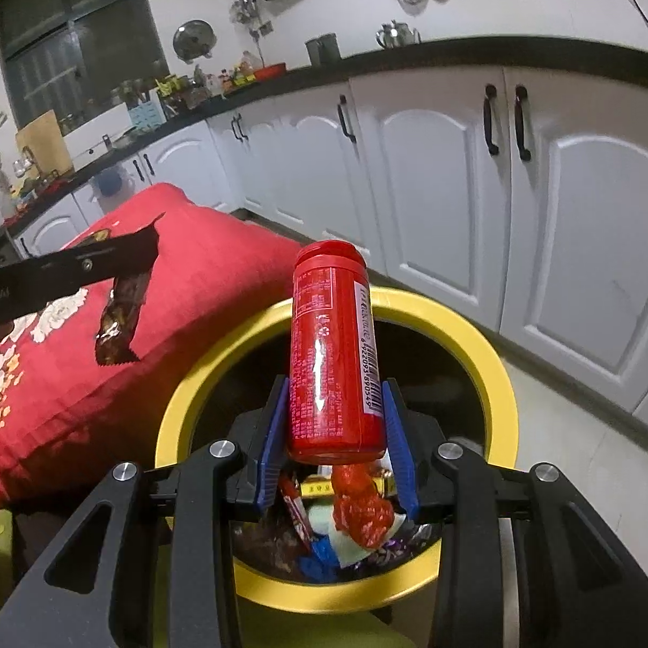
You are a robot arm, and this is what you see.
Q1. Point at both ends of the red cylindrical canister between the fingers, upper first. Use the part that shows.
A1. column 326, row 240 and column 342, row 464

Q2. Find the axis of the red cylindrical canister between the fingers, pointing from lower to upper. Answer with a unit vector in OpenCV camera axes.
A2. x=-0.04, y=-0.83, z=0.55

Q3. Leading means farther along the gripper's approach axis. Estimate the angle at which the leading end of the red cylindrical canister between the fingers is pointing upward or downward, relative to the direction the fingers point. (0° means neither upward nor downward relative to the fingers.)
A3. 39° upward

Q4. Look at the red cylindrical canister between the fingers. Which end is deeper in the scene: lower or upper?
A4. The upper end

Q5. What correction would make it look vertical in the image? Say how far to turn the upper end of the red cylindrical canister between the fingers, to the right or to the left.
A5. Turn it 4° to the right

